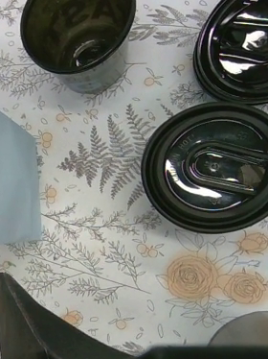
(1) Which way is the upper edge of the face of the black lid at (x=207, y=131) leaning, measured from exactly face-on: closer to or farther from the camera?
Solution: Farther from the camera.
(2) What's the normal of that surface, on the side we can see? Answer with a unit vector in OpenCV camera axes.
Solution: (-0.01, -0.10, -0.99)
